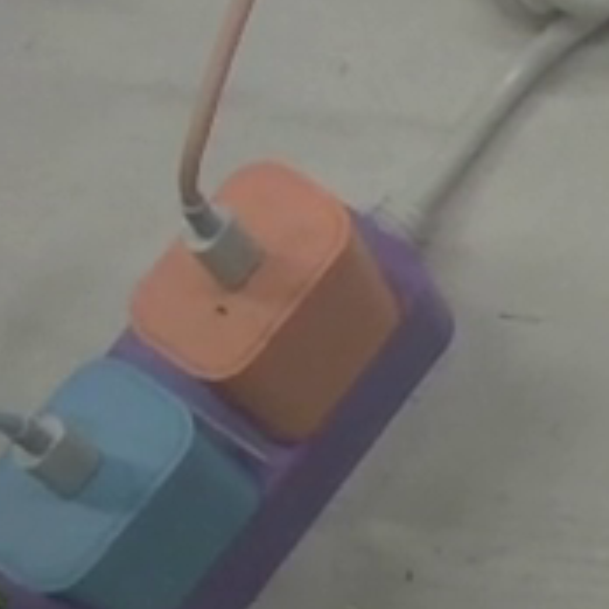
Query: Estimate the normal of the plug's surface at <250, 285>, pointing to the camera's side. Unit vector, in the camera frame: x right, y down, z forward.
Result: (-0.28, -0.34, -0.90)
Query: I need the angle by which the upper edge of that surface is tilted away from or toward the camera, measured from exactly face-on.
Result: away from the camera by 22°
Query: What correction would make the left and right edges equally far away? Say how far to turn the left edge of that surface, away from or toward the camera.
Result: turn it toward the camera by 20°
